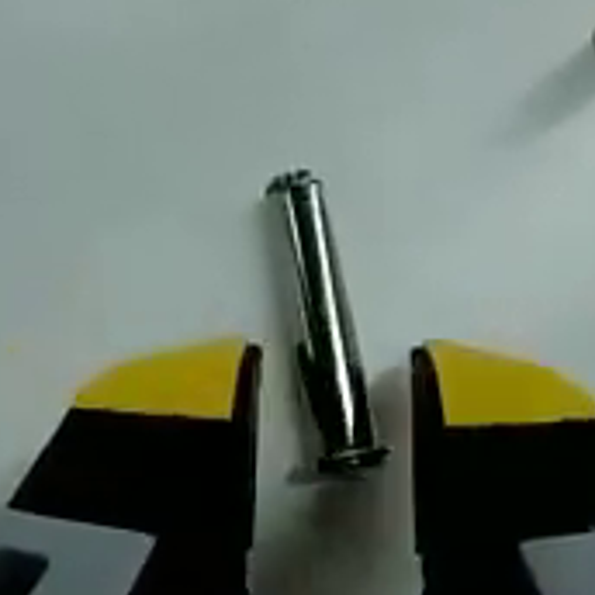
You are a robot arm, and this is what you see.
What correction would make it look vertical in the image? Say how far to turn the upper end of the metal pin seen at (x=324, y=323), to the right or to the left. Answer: turn it to the right by 10°
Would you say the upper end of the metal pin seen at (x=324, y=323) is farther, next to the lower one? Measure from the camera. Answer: yes
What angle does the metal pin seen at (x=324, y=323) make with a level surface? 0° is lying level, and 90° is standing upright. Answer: 2°
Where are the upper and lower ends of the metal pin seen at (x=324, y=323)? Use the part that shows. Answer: (x=299, y=170) and (x=352, y=474)
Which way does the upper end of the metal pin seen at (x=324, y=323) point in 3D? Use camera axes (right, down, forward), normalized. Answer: x=-0.14, y=-0.96, z=0.22
